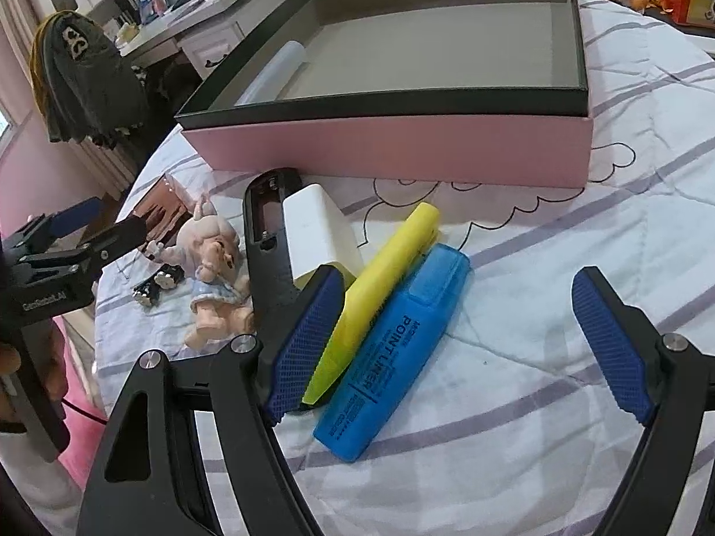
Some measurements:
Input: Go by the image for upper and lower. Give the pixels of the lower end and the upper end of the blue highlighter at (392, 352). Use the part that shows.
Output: (331, 453) and (453, 248)
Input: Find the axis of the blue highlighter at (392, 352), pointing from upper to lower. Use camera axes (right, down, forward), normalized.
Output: [-0.54, 0.83, -0.11]
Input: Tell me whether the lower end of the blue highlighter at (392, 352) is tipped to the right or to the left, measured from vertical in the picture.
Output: left
